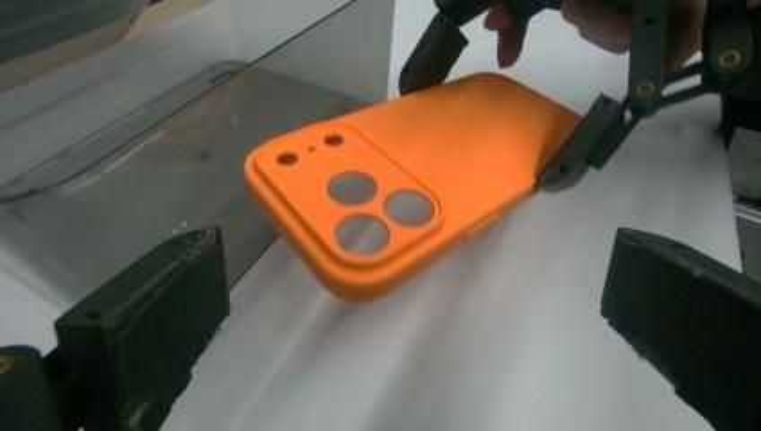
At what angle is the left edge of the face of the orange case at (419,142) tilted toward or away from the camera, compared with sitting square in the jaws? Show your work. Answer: Normal (right, down, forward): [0.12, -0.68, -0.73]
Line between the fingertips: [1.00, 0.00, 0.00]
Result: 7 degrees toward the camera
